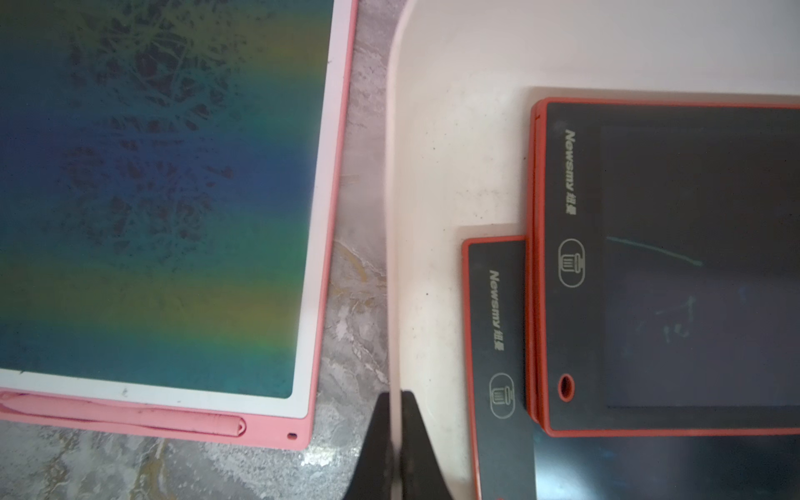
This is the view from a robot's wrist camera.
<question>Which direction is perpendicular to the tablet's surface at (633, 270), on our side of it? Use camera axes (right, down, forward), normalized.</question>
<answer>(0.04, -0.04, -1.00)</answer>
